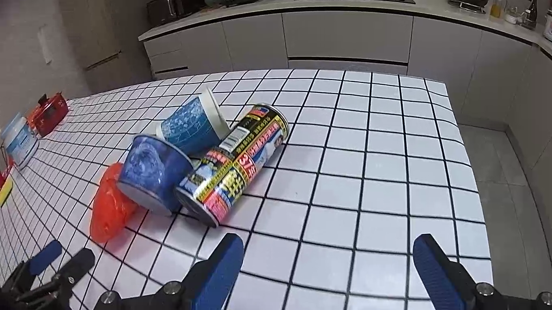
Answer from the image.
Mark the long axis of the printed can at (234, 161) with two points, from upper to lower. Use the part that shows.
(278, 111) and (194, 214)

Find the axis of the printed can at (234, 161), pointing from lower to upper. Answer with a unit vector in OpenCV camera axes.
(0.51, -0.68, 0.52)

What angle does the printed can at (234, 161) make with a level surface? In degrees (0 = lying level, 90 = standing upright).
2 degrees

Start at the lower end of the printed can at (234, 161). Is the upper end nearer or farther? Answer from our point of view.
farther

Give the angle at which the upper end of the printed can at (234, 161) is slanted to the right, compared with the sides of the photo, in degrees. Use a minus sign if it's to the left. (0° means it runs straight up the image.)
39

